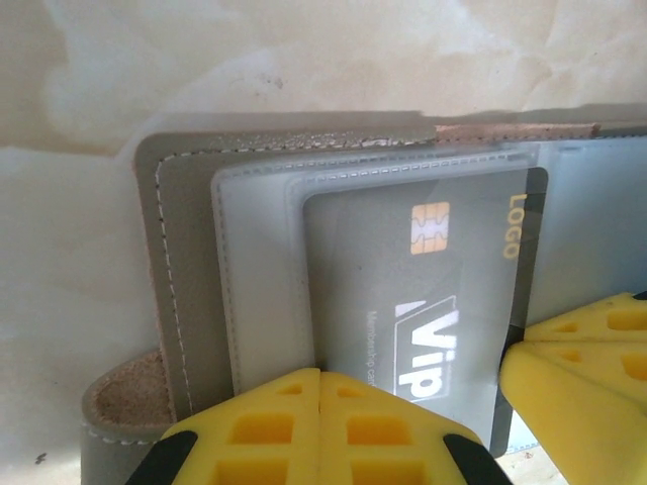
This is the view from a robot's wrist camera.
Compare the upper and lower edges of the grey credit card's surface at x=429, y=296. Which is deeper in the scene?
lower

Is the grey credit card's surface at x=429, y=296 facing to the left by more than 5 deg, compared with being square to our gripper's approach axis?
no

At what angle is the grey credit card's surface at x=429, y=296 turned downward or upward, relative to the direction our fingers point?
7 deg up

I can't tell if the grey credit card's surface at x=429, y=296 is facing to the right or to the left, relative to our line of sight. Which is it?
right

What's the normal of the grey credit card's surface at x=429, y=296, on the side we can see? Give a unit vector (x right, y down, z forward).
(0.28, 0.31, -0.91)

